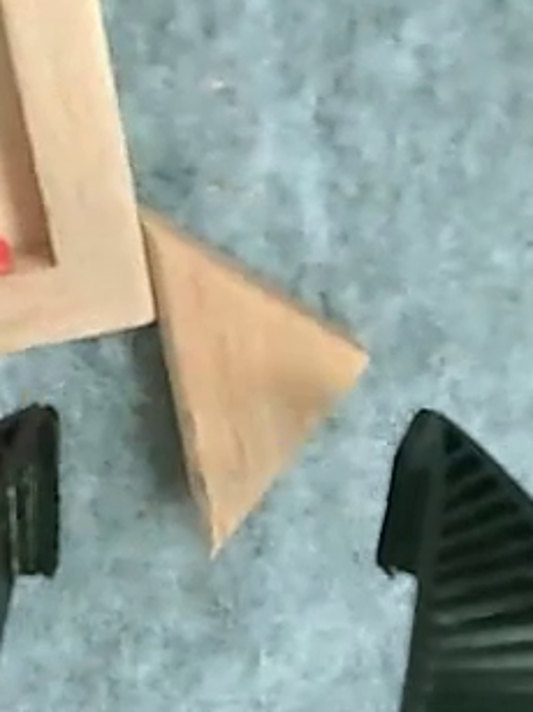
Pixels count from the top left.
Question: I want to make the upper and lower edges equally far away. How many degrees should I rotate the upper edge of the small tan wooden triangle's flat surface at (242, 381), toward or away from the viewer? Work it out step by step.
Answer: Normal (right, down, forward): (0.29, 0.40, -0.87)
Result: Turn it 26° away from the viewer.

